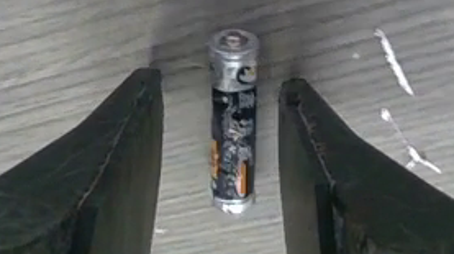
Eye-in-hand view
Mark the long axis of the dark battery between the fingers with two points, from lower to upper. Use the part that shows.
(x=232, y=213) and (x=234, y=30)
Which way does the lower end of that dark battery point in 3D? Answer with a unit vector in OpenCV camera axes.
(-0.01, 0.86, 0.51)
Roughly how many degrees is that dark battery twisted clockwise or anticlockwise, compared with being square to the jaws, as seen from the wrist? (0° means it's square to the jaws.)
0 degrees
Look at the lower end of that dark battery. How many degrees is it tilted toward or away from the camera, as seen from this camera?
31 degrees away
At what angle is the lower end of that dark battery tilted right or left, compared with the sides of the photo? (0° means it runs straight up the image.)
1 degree left
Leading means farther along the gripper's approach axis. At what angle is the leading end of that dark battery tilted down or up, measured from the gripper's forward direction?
61 degrees up
